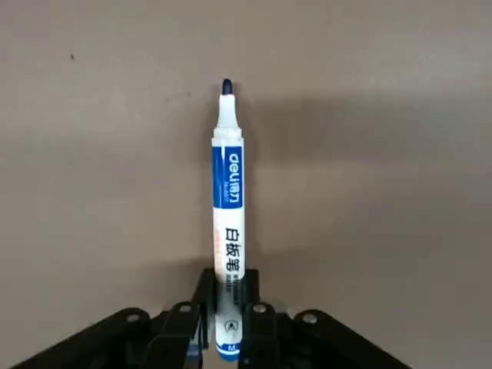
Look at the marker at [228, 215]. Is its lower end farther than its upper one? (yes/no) Yes.
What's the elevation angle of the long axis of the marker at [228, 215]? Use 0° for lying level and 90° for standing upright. 6°.
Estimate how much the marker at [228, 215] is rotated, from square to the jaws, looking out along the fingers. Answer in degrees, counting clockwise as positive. 0
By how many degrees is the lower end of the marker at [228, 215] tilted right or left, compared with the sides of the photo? Right by 1°.
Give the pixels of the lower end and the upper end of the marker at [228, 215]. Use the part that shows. [231, 361] and [225, 79]
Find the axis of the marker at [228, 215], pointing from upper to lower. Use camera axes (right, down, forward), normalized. [0.01, 1.00, 0.10]
